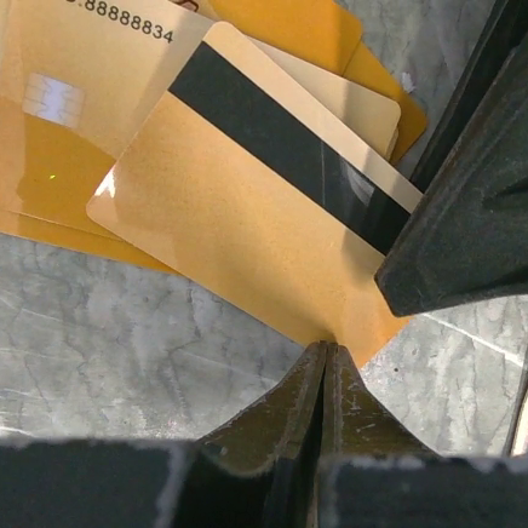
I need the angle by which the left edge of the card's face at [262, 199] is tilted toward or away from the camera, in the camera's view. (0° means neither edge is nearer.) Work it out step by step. Normal (right, down, forward): (0.06, 0.37, -0.93)
Result: 3 degrees toward
